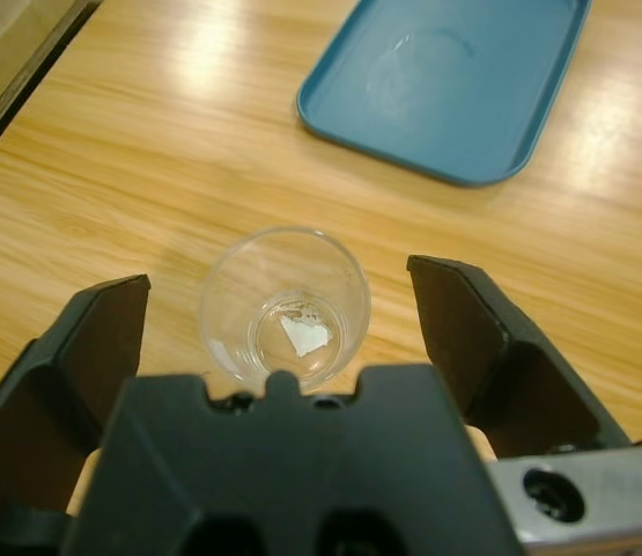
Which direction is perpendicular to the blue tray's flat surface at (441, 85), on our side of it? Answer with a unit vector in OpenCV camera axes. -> x=-0.04, y=-0.36, z=-0.93
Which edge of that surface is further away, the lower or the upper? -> upper
